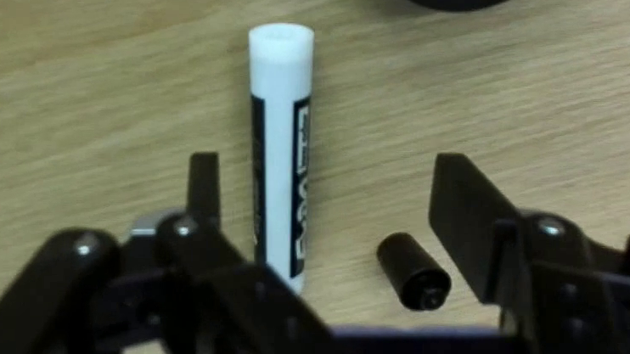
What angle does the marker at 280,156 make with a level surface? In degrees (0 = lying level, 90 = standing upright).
0°.

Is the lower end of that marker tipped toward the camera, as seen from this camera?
No.

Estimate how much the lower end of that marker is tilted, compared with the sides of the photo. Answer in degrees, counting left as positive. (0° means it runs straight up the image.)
1

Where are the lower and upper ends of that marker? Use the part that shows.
278,292 and 282,23

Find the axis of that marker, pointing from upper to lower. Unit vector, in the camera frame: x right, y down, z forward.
x=-0.04, y=0.88, z=0.48

